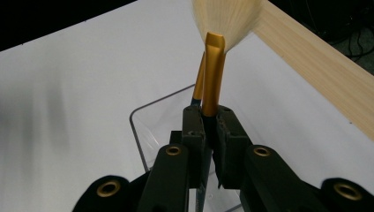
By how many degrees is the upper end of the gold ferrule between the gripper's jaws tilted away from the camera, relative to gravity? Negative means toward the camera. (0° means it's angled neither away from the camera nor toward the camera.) 31
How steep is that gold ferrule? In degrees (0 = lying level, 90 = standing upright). 58°
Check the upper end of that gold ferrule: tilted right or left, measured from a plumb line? right
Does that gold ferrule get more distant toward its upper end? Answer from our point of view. no
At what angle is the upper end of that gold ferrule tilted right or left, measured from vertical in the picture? 7° right
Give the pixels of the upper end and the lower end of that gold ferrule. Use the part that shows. (218, 32) and (208, 116)
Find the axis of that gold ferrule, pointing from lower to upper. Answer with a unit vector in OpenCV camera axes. [0.05, -0.88, -0.48]
